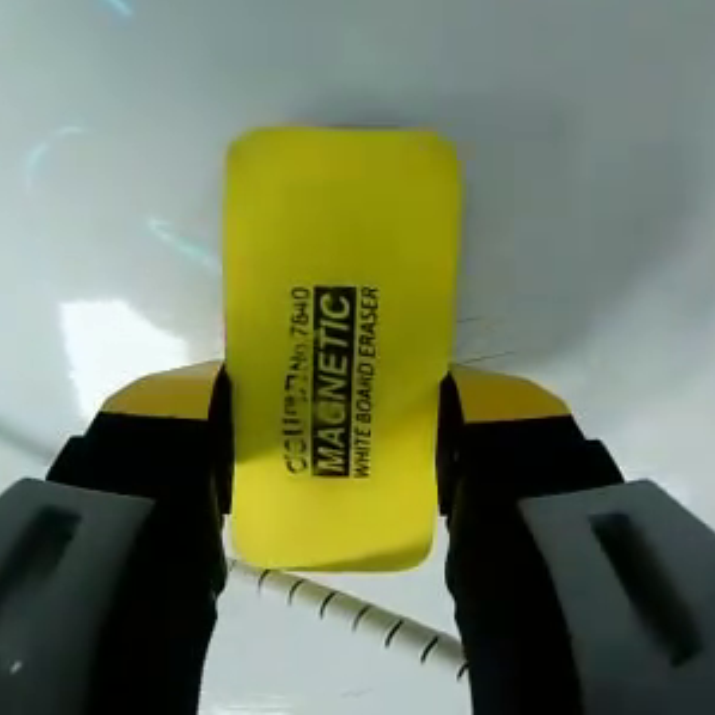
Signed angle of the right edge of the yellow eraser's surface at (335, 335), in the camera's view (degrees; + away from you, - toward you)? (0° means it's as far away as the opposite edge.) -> 1
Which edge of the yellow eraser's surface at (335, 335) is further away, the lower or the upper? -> Lower
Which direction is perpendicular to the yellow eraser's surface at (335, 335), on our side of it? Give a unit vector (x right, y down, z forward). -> (0.05, 0.30, -0.95)
